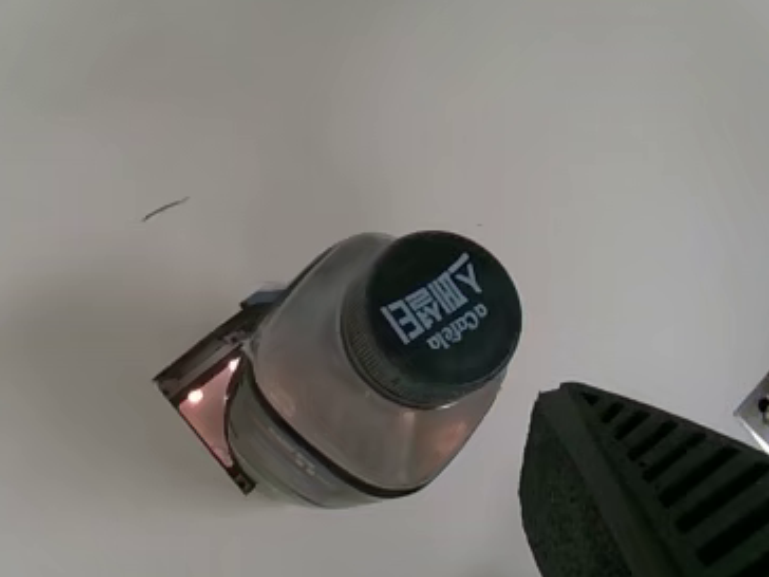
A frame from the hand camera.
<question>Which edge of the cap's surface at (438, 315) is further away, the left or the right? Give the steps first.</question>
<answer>Normal (right, down, forward): (0.32, -0.28, -0.90)
Result: right</answer>
